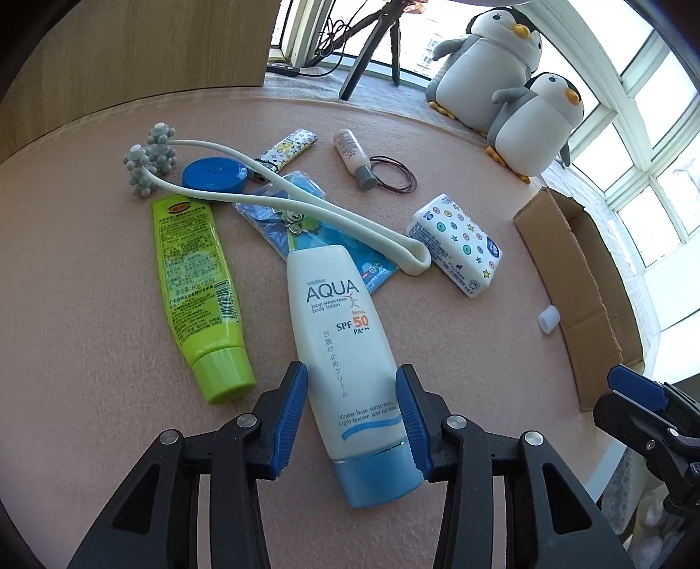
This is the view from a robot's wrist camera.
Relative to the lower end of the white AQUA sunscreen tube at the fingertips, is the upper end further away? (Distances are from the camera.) Yes
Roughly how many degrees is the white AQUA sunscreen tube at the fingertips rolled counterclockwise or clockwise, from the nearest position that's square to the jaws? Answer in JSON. {"direction": "counterclockwise", "degrees": 19}
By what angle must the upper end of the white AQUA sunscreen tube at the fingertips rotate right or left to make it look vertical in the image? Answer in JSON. {"turn": "right", "degrees": 16}
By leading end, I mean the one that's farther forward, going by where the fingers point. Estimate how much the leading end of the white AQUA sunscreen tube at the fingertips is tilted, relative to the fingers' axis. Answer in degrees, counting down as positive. -51
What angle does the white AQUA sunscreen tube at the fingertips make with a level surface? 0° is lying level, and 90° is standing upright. 2°
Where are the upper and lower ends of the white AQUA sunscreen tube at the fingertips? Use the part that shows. <315, 245> and <387, 502>
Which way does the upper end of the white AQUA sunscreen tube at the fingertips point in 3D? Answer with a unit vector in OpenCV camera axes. [-0.26, -0.87, 0.42]
